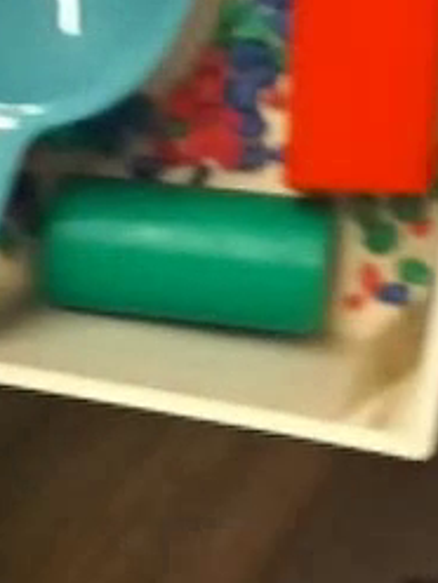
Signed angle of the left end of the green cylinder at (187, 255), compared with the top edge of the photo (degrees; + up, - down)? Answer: 6
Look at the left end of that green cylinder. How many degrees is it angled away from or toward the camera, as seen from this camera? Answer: away from the camera by 9°
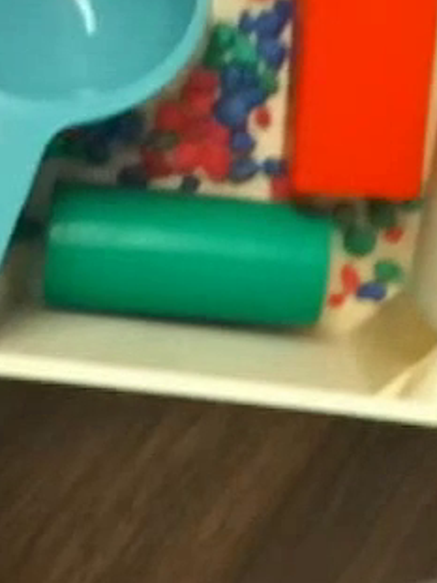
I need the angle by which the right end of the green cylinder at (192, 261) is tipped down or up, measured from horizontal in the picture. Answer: down by 6°
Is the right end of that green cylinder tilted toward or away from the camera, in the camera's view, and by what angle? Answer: away from the camera by 1°
